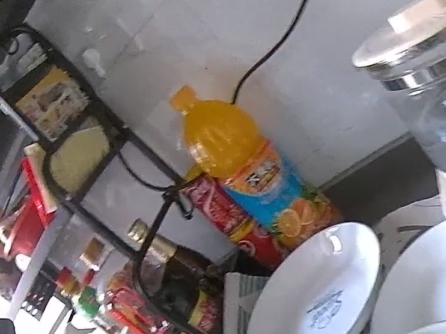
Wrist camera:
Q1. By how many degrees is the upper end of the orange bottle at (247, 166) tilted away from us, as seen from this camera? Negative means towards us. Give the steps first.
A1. Ends: upper (178, 90); lower (319, 240)
Axis, lower to upper (right, down, forward): (-0.70, -0.70, -0.09)
Result: -8

